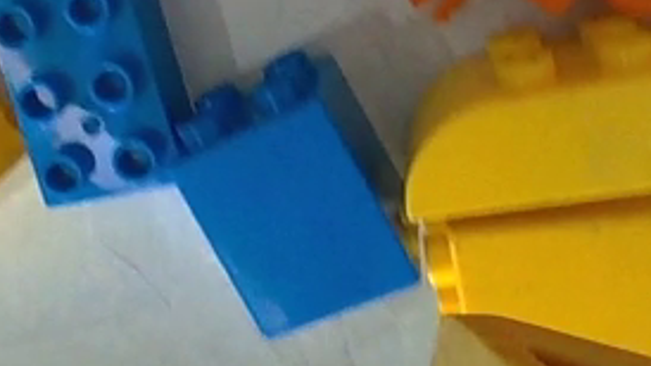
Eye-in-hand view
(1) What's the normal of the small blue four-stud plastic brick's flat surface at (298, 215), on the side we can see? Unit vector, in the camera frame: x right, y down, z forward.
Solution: (-0.07, 0.37, -0.92)
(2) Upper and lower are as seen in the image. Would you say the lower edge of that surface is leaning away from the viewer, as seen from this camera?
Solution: yep
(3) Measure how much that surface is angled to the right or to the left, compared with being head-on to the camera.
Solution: 6° left
